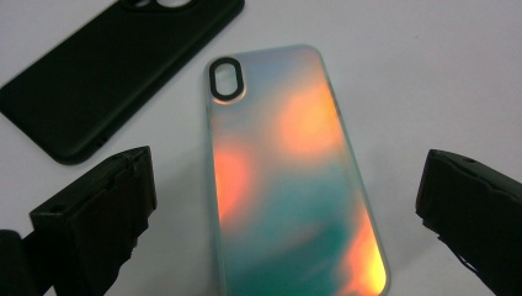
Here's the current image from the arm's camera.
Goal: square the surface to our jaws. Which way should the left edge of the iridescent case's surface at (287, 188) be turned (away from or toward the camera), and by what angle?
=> 0°.
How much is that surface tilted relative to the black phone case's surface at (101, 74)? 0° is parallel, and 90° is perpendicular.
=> 1°.
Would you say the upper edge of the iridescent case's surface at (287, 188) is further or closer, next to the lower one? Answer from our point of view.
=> Further.
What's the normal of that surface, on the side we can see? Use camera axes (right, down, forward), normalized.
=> [0.00, -0.38, -0.92]
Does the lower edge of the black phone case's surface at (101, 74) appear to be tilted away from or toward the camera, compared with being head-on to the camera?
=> Toward.
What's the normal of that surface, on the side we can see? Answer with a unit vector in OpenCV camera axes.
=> [-0.02, -0.39, -0.92]
